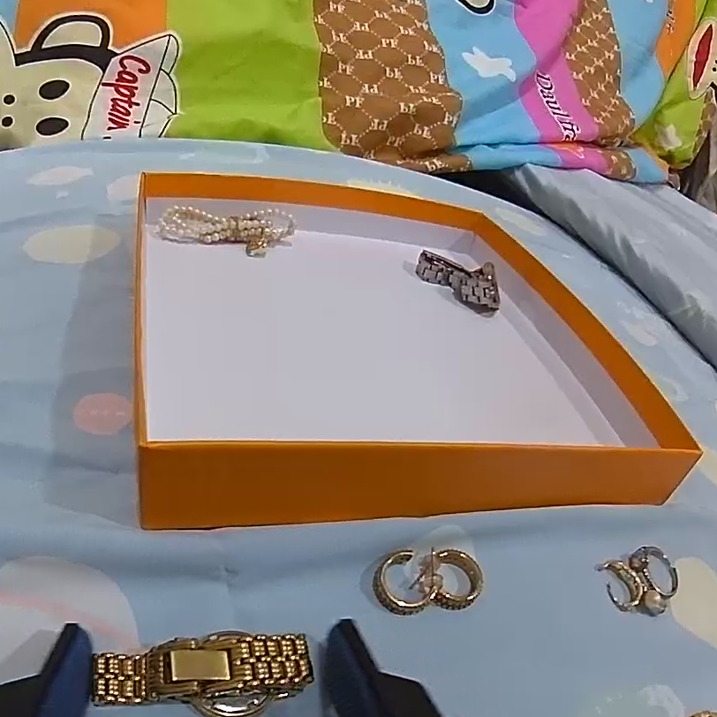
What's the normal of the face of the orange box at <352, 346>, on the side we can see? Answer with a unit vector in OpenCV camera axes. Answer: x=0.26, y=-0.79, z=-0.56
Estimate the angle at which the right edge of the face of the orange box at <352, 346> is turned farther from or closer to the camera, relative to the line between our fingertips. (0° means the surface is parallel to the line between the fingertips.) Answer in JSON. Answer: {"direction": "farther", "degrees": 3}
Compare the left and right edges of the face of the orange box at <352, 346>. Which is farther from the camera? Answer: right
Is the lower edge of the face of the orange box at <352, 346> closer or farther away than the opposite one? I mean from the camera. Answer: closer
